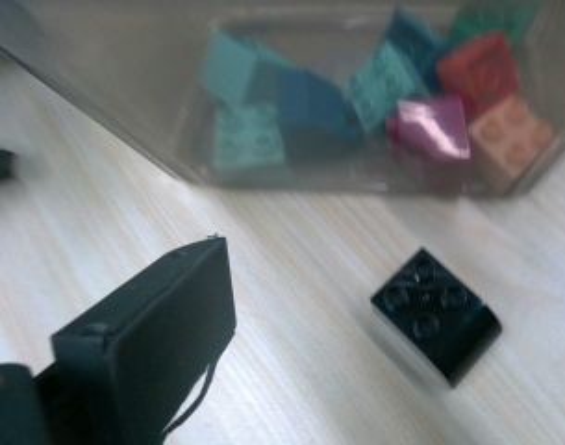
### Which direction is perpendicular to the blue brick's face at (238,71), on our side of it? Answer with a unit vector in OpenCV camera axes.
(-0.15, 0.95, -0.28)

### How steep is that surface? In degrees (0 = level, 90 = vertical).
85 degrees

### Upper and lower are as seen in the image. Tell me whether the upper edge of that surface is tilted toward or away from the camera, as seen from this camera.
toward the camera

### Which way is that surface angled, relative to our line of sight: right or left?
left

